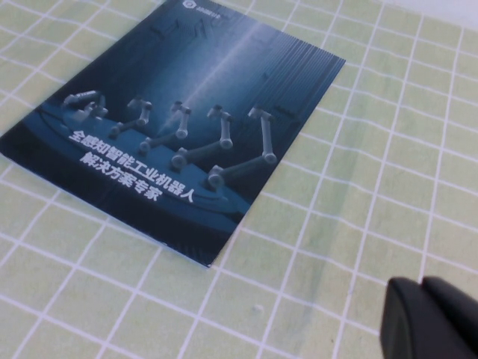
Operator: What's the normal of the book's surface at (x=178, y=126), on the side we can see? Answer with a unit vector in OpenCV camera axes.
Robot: x=0.11, y=-0.59, z=-0.80
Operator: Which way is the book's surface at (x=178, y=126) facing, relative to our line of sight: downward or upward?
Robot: Up
